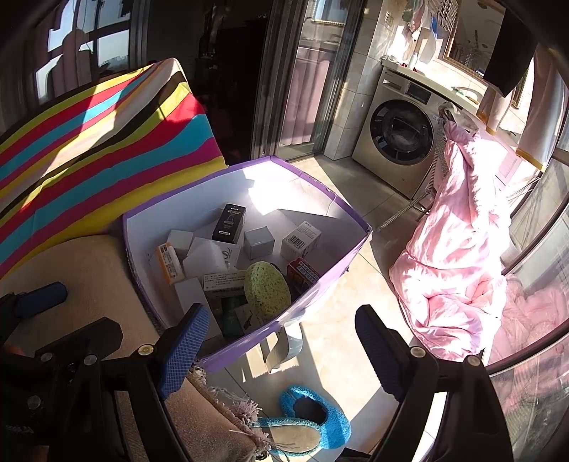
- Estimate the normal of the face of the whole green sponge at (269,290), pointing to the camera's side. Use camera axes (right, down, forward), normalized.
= x=0.77, y=-0.49, z=-0.41
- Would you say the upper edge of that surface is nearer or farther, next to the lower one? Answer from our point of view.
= farther
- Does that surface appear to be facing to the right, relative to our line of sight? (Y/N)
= Y
